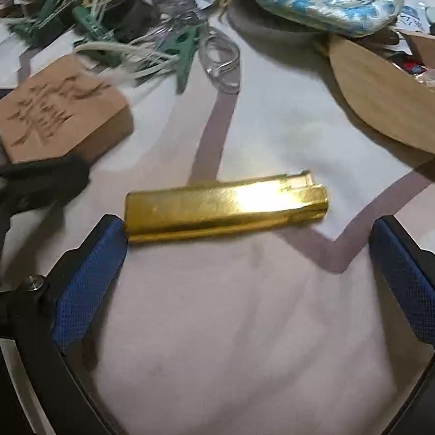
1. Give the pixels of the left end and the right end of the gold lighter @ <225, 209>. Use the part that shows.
<124, 220> and <326, 192>
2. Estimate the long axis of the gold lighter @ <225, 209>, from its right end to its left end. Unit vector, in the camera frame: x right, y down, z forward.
[-0.99, 0.14, 0.02]
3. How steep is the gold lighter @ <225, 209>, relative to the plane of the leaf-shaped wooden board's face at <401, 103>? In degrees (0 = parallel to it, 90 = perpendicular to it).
47 deg
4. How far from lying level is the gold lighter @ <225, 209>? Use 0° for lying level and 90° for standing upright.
1 deg
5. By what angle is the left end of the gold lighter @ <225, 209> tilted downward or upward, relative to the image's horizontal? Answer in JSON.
{"direction": "down", "degrees": 8}
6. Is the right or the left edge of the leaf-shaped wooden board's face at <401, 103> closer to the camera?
the right edge
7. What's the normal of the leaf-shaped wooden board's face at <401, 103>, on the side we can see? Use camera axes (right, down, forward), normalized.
[-0.73, 0.17, -0.67]
